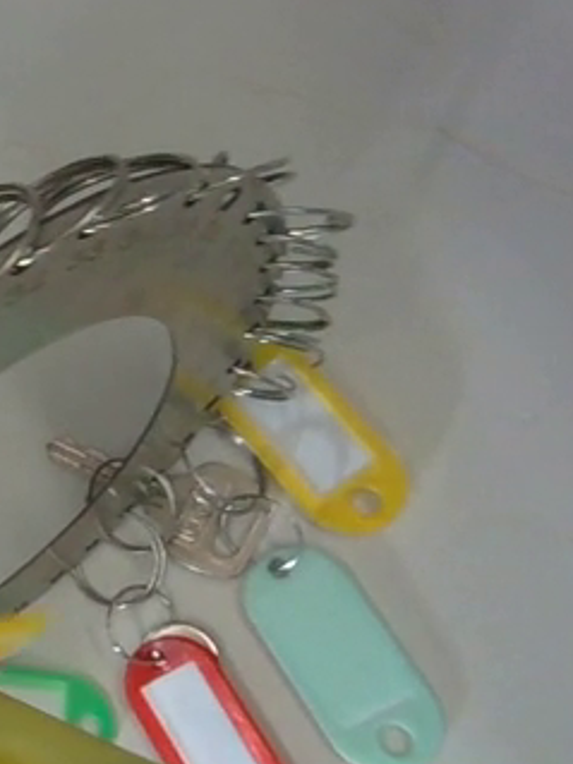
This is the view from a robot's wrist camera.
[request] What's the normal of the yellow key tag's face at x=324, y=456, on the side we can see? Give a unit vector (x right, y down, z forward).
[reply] x=0.04, y=-0.20, z=-0.98
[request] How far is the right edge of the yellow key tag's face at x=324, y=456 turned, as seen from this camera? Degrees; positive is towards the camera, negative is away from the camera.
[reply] -4
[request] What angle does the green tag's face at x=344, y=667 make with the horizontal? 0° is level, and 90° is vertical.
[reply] 4°
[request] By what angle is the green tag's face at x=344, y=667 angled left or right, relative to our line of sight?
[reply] 6° right
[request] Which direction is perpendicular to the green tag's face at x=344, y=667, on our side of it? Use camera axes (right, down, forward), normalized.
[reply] x=0.05, y=-0.25, z=-0.97
